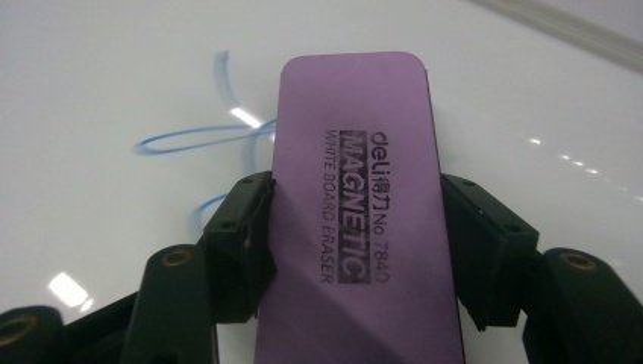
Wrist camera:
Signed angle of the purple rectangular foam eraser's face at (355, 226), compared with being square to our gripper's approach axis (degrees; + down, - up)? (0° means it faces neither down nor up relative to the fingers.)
-37
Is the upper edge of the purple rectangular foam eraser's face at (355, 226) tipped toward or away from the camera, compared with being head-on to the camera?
away
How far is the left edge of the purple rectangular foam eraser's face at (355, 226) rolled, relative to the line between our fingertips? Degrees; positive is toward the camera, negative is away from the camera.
-6
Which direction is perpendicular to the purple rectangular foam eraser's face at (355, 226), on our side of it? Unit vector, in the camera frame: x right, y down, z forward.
[-0.09, -0.33, -0.94]
